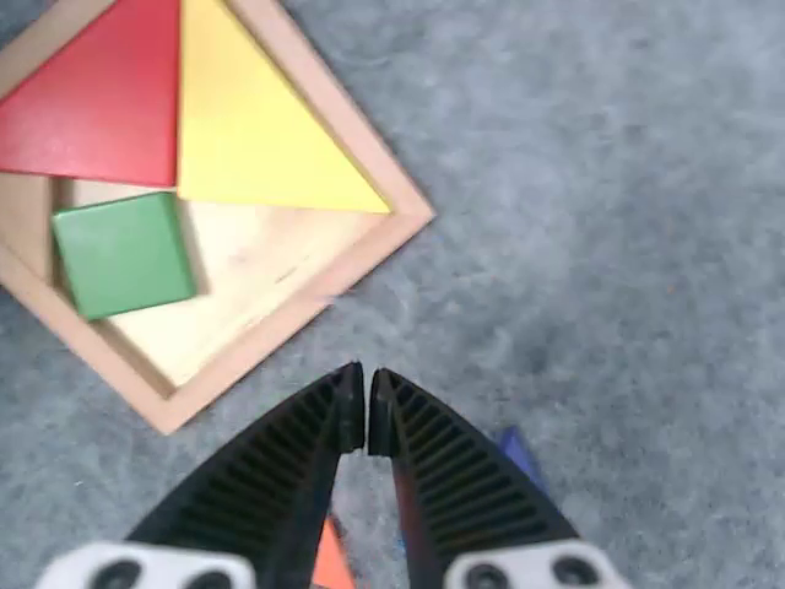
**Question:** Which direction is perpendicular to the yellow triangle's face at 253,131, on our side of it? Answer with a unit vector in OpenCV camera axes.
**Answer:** [0.12, 0.19, -0.97]

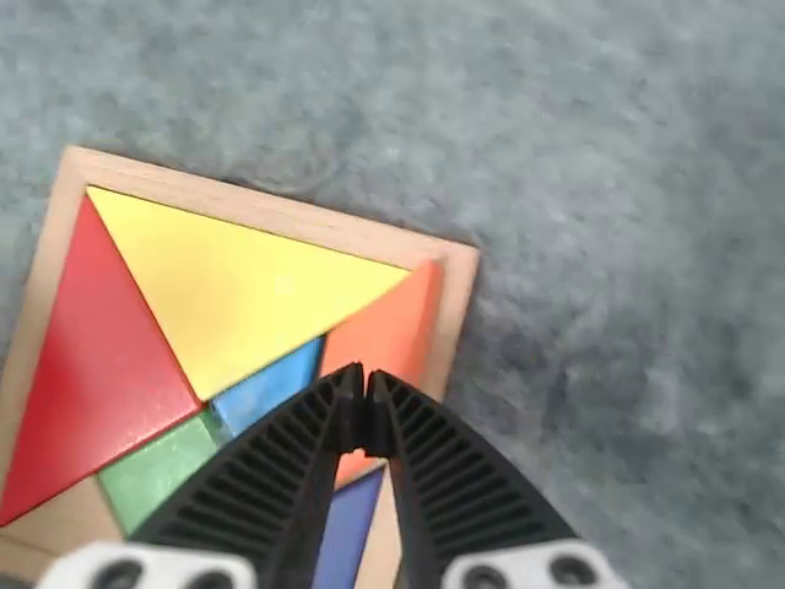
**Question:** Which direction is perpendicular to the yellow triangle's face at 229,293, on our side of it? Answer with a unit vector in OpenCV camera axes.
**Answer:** [-0.10, -0.06, -0.99]

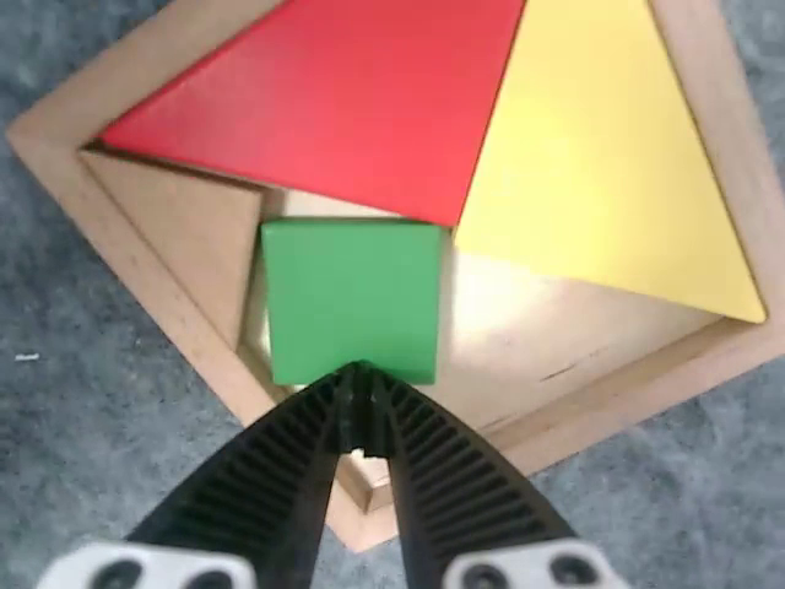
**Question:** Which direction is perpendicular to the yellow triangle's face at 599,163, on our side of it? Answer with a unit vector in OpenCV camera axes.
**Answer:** [0.02, 0.34, -0.94]

